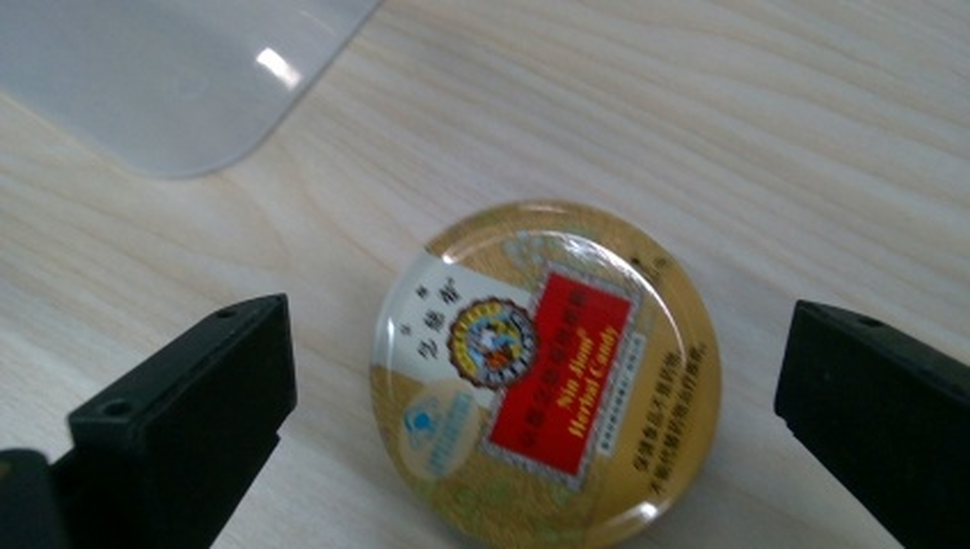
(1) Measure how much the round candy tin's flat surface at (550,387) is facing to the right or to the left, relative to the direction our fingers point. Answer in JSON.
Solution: {"direction": "right", "degrees": 1}
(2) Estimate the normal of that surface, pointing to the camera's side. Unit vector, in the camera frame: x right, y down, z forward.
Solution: x=0.02, y=-0.24, z=-0.97
